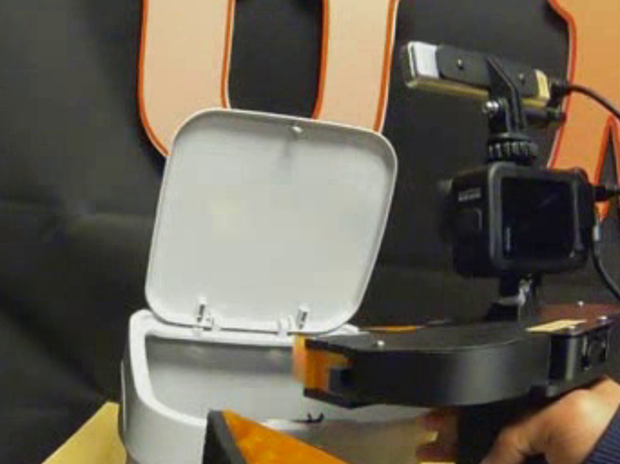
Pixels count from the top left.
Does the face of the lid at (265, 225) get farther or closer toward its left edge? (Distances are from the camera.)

Closer

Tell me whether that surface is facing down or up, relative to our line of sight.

Down

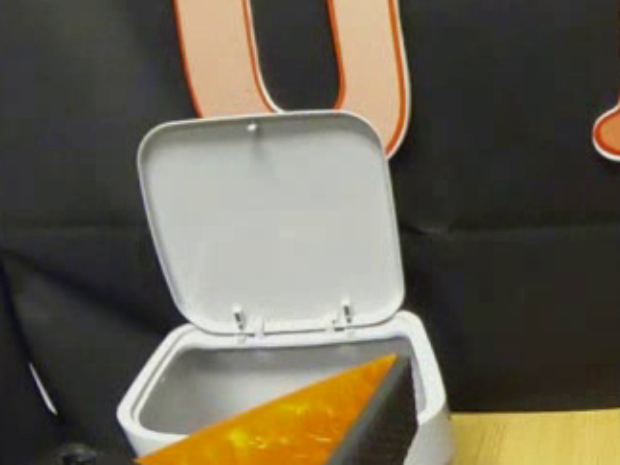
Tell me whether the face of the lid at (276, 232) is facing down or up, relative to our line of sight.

Down

